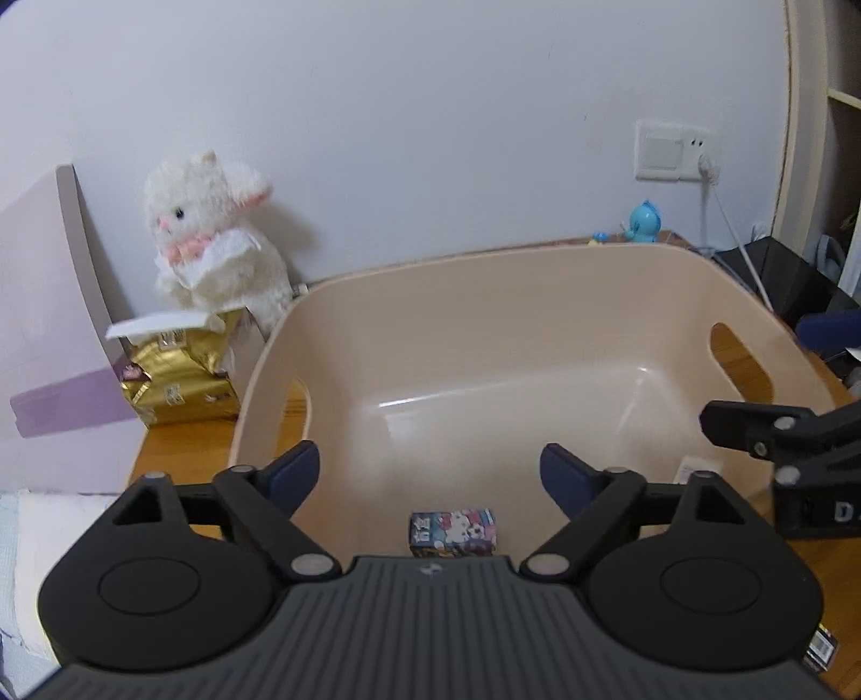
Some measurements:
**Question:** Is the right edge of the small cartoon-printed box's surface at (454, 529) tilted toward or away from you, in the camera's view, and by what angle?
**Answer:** toward me by 8 degrees

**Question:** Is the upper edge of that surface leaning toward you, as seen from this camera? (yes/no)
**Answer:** no

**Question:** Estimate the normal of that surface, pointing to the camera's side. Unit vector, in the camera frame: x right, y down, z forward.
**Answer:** [-0.16, -0.79, -0.60]

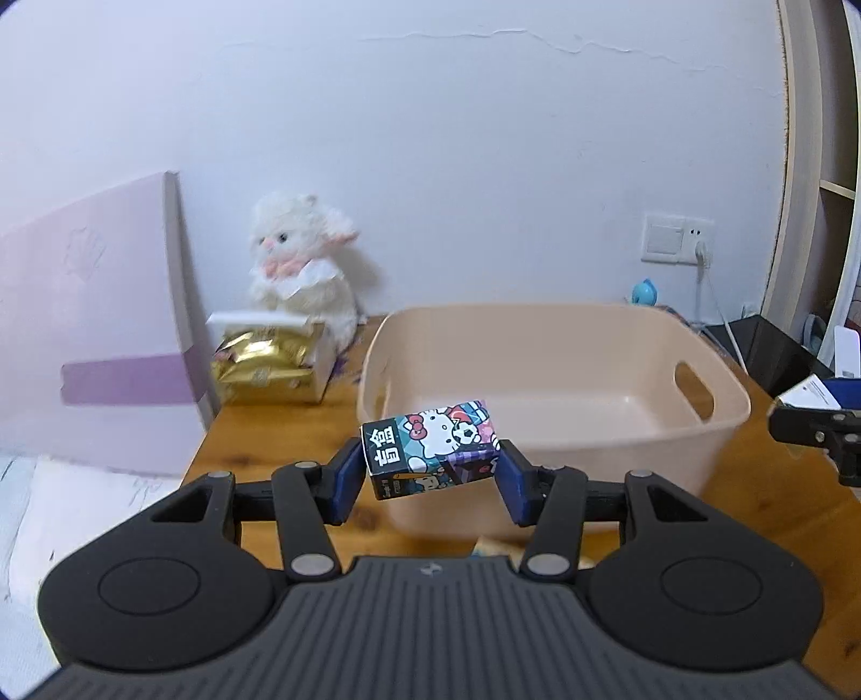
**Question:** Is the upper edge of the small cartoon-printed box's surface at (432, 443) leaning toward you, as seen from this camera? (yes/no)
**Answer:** no

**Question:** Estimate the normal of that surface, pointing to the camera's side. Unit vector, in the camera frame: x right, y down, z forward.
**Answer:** [-0.01, -0.70, -0.71]

